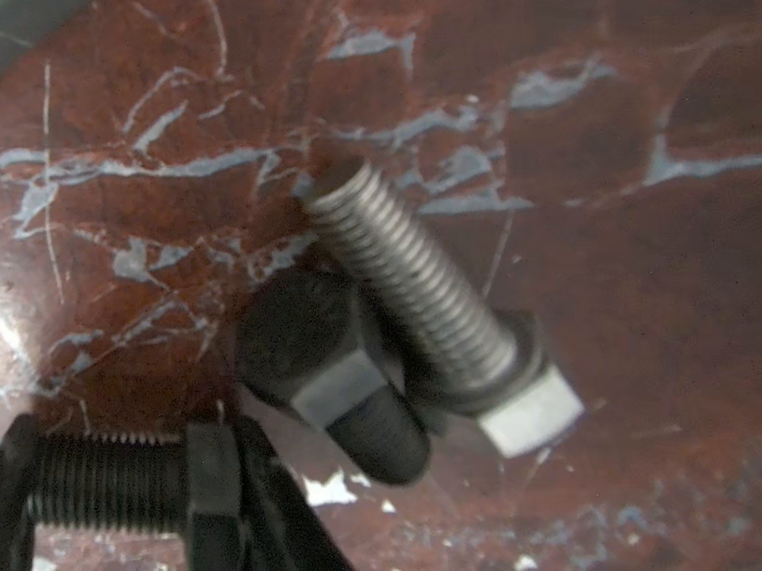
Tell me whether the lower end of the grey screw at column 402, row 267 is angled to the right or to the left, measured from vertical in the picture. right
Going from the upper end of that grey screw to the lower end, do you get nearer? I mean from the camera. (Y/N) N
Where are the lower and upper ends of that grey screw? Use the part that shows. column 497, row 385 and column 327, row 174
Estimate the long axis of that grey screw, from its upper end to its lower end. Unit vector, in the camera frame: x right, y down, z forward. (0.53, 0.71, 0.47)
